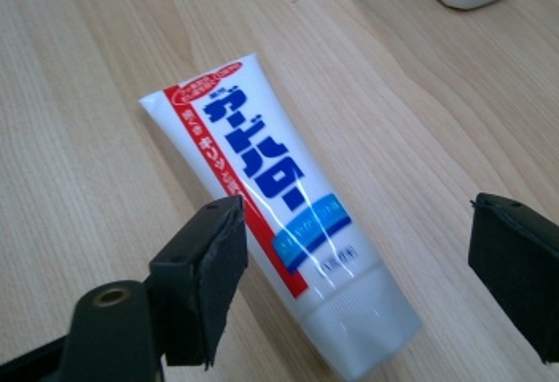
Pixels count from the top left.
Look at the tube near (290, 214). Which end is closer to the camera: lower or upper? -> lower
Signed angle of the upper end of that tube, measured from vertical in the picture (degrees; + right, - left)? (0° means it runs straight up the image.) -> -32
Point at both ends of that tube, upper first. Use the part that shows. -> (198, 66) and (382, 362)
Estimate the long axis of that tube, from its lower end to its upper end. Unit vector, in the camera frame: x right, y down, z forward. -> [-0.47, -0.76, 0.45]
